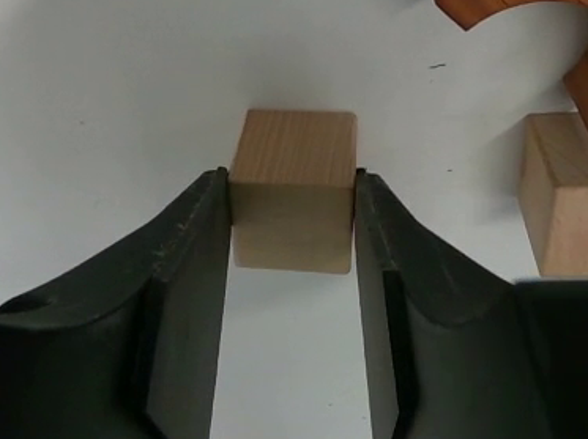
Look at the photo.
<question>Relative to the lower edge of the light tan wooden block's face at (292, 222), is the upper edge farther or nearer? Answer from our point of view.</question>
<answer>Nearer</answer>
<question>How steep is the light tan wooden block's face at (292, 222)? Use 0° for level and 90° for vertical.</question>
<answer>5 degrees</answer>
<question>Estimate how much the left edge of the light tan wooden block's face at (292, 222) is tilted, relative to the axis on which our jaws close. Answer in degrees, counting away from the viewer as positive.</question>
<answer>4</answer>
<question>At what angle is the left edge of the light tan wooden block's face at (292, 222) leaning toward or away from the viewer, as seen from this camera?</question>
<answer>7 degrees away from the viewer</answer>
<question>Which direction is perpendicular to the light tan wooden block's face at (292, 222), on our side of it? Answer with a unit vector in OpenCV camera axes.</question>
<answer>(-0.10, 0.64, -0.77)</answer>
